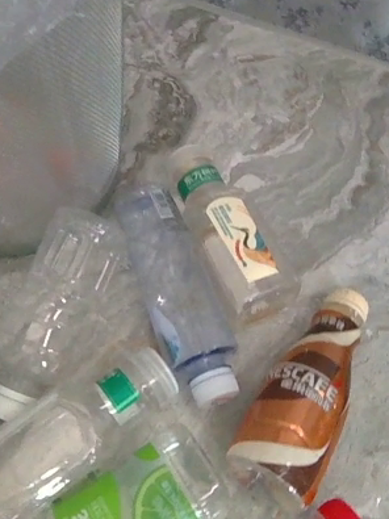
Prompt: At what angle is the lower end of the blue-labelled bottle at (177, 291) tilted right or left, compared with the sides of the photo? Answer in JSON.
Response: {"direction": "right", "degrees": 21}

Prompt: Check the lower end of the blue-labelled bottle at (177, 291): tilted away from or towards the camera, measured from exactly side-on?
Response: Towards

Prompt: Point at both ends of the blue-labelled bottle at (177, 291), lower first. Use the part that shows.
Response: (219, 403) and (137, 186)

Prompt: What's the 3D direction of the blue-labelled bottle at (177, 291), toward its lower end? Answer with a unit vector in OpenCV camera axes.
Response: (0.35, 0.85, -0.39)

